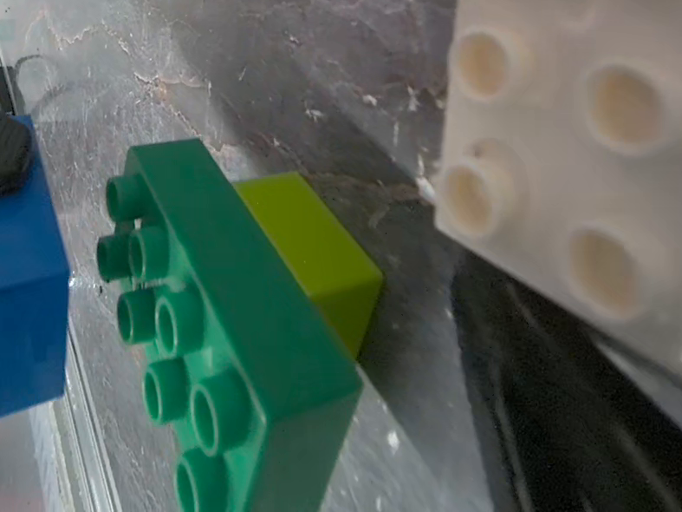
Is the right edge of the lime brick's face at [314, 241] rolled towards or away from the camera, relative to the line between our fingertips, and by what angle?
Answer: 4° away
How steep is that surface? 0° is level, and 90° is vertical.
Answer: 82°
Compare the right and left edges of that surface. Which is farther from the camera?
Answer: right
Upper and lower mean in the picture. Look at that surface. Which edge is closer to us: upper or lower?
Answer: lower
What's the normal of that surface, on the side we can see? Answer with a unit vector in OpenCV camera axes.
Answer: (0.21, -0.69, -0.69)
